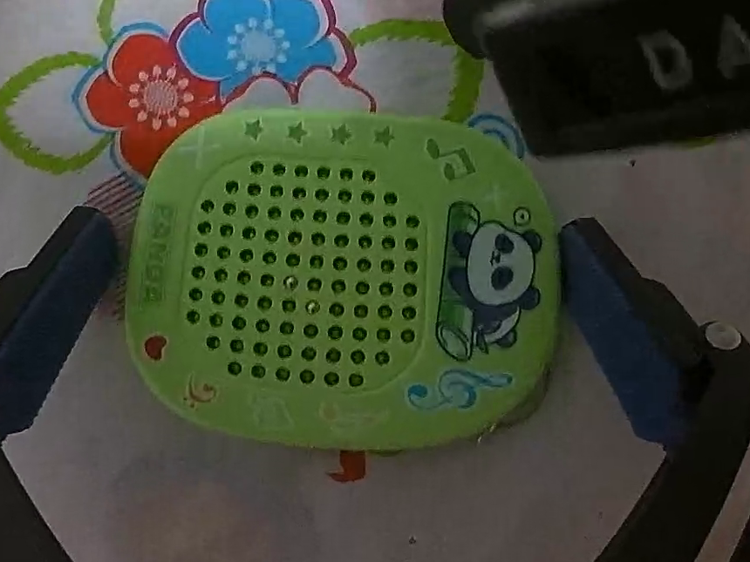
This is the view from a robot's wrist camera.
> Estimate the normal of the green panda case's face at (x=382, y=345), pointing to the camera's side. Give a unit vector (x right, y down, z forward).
(0.06, -0.08, -0.99)
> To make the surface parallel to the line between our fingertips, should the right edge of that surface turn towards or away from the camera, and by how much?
turn it 2° away from the camera
